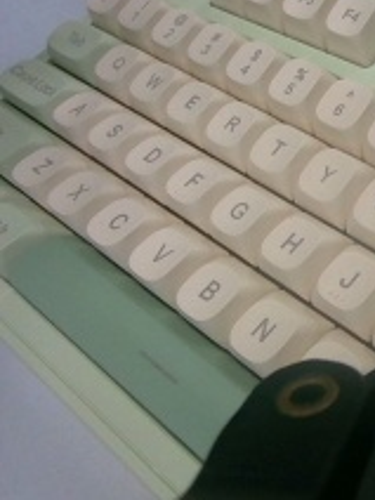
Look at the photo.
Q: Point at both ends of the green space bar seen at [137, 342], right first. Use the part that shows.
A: [234, 424] and [27, 248]
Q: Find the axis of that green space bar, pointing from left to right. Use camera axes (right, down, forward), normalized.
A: x=0.53, y=0.44, z=-0.72
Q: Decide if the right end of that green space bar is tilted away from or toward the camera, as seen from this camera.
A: toward the camera
